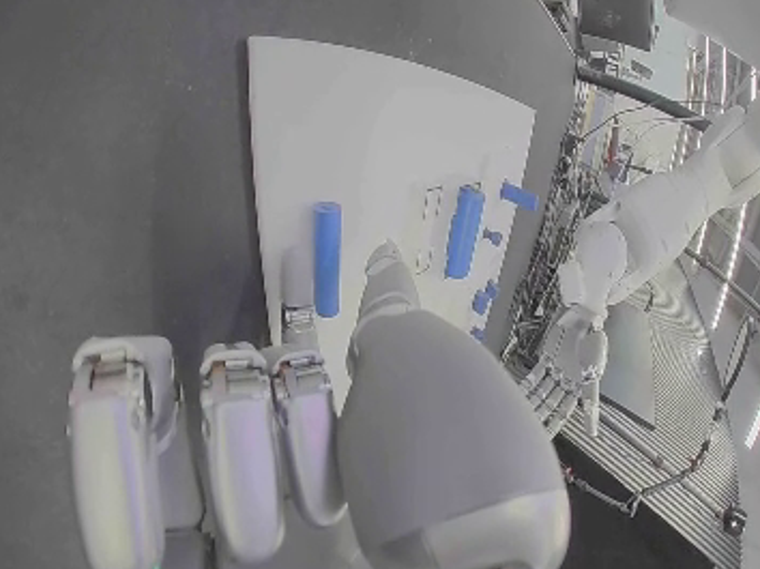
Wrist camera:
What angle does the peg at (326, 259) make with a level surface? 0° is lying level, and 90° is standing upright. 1°
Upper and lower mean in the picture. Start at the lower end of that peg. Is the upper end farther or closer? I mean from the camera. closer
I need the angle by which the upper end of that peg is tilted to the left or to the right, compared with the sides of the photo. right by 2°
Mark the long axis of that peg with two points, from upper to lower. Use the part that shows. (328, 202) and (325, 316)
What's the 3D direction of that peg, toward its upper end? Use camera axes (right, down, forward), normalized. (0.12, -0.87, -0.48)
